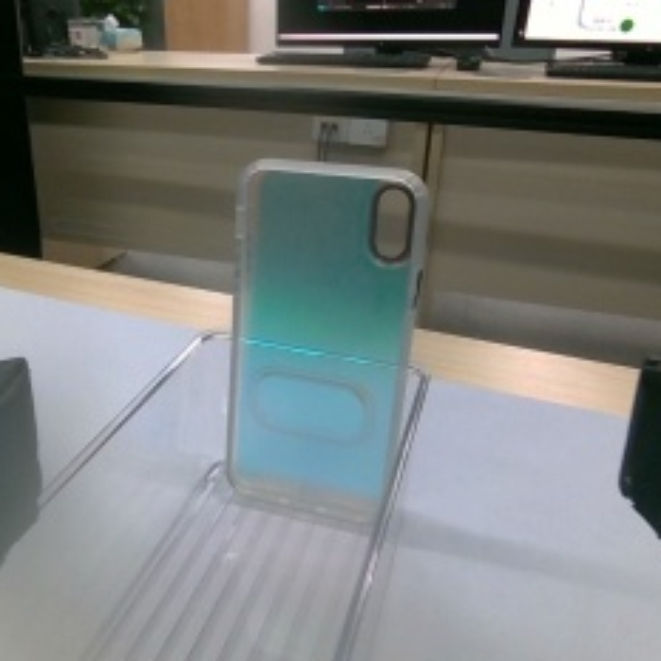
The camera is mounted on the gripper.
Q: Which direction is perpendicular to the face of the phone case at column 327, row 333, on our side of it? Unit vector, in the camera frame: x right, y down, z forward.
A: x=-0.21, y=0.37, z=-0.91
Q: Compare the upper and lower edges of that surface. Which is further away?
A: lower
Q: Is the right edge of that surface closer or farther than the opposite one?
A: closer
